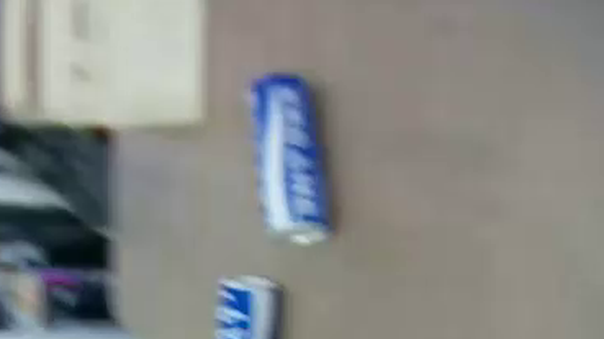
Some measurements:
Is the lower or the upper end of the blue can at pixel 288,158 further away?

the upper end

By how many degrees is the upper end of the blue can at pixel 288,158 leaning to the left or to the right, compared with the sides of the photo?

8 deg to the left

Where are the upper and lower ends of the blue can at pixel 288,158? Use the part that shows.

275,73 and 298,243

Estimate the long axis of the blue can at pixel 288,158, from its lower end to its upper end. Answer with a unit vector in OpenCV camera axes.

[-0.10, -0.95, 0.29]

